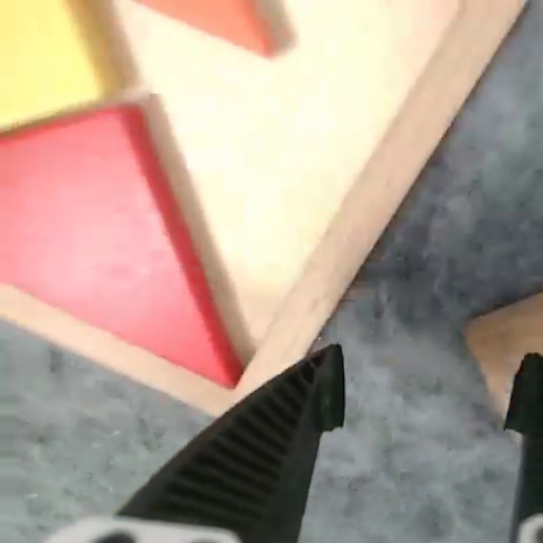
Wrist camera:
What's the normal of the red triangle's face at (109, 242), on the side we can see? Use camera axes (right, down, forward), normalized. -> x=-0.22, y=0.32, z=-0.92
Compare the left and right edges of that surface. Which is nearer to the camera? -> Right.
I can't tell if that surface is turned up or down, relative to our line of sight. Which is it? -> Down.
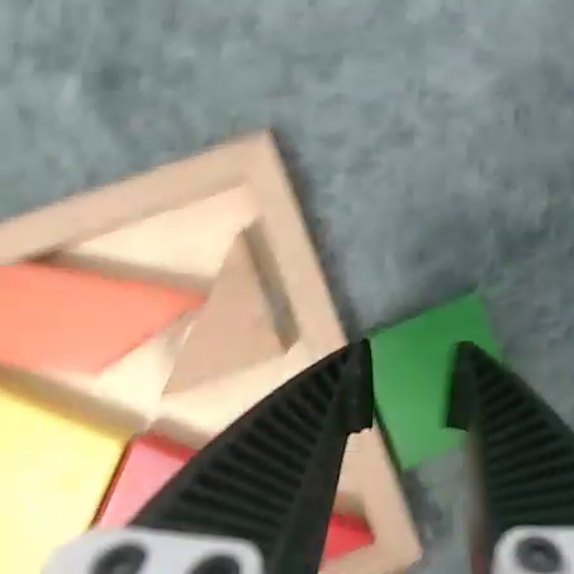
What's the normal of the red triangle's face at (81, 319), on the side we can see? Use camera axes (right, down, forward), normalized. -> x=-0.14, y=0.05, z=-0.99
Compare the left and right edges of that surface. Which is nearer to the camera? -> Right.
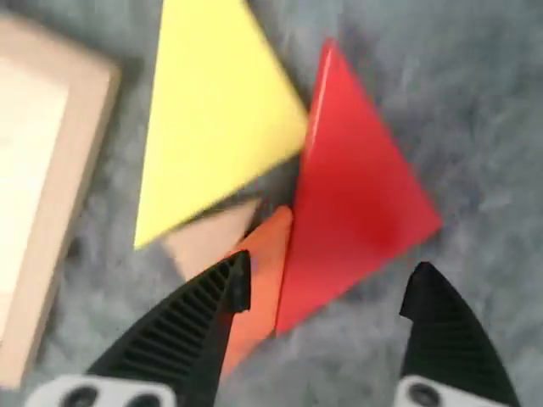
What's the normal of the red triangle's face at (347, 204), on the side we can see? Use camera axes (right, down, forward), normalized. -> x=0.07, y=0.37, z=-0.93
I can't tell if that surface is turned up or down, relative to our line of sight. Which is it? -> Down.
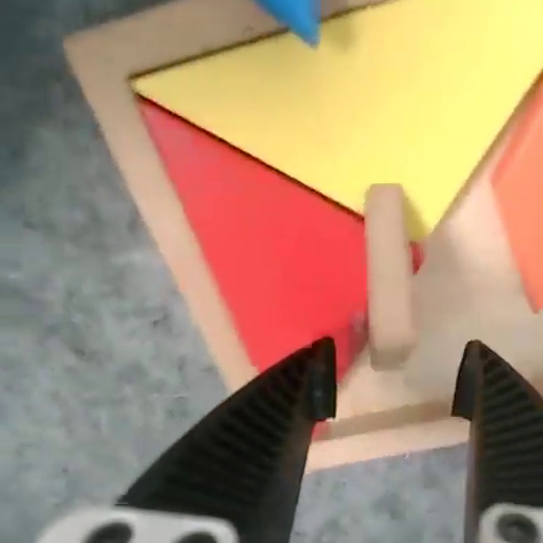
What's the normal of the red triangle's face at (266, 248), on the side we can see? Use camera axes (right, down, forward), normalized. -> x=-0.17, y=0.43, z=-0.89
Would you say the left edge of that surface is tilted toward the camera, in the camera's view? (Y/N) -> N
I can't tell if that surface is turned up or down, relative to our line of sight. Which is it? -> Down.
